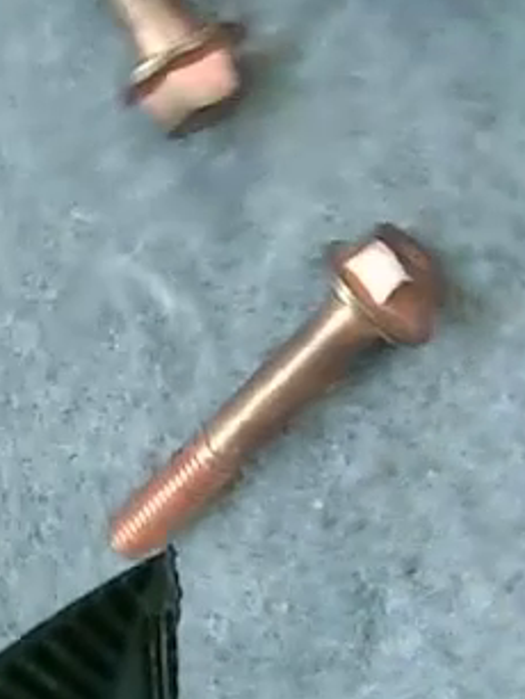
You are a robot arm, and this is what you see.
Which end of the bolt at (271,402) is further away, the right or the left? Left.
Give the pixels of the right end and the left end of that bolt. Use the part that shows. (427,247) and (118,554)
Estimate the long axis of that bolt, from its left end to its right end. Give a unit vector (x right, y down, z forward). [0.62, -0.65, -0.44]
